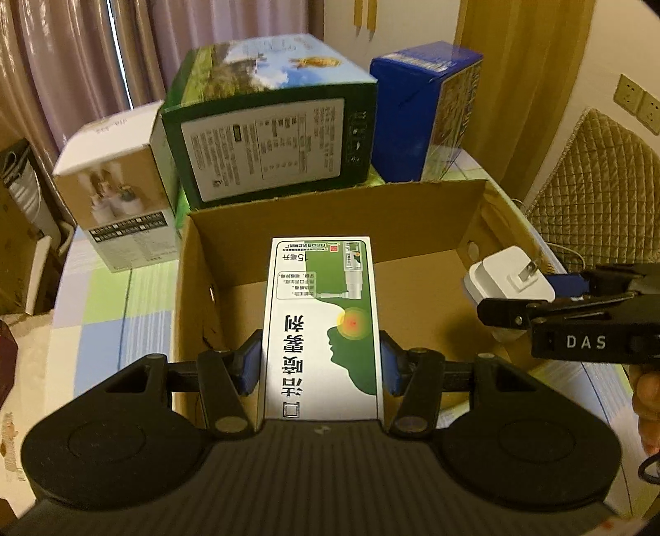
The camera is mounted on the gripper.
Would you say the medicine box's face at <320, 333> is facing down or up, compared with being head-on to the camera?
up
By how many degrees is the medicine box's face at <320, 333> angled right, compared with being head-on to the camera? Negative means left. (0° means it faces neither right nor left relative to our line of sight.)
-2
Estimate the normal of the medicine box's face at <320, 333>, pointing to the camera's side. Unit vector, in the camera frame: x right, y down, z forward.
[-0.01, -0.55, -0.84]
